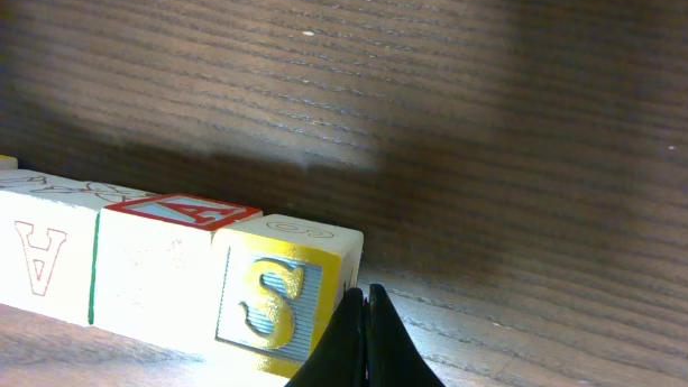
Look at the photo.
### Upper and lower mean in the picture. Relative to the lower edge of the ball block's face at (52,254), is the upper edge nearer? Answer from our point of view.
yes

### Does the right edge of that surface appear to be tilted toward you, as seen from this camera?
yes

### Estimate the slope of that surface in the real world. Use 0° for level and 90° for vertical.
4 degrees

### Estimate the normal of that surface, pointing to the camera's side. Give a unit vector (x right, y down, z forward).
x=-0.22, y=0.10, z=-0.97

